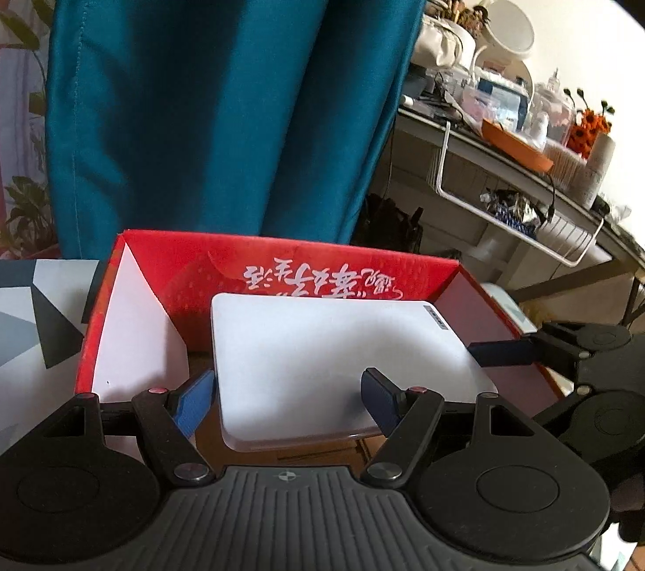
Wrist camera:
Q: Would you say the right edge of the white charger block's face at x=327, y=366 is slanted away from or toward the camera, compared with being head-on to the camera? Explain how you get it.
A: Normal (right, down, forward): [0.30, -0.76, -0.57]
Result: Away.
